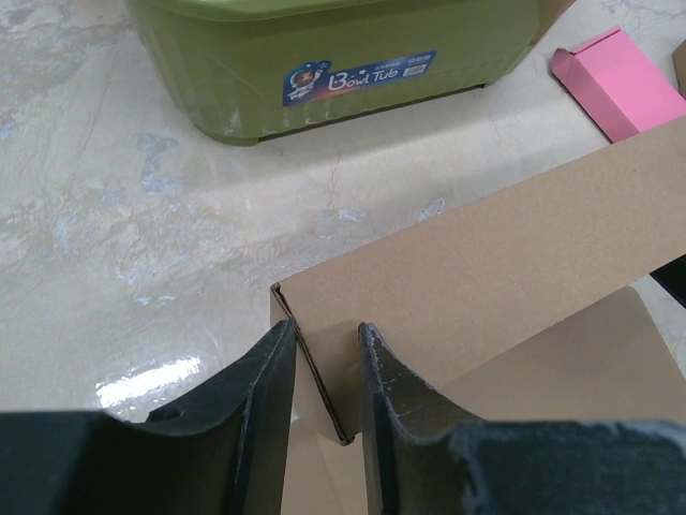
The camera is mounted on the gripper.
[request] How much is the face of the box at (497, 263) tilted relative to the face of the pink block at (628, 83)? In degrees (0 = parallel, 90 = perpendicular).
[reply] 4 deg
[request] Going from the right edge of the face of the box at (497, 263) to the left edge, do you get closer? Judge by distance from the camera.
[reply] yep
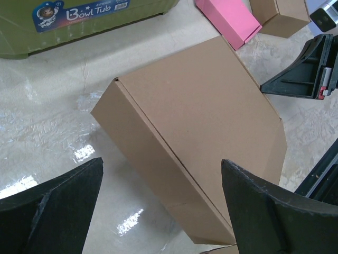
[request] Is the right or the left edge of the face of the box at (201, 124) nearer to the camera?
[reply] left
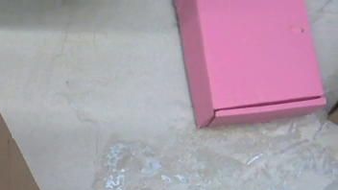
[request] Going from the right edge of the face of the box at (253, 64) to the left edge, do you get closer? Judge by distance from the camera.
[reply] yep
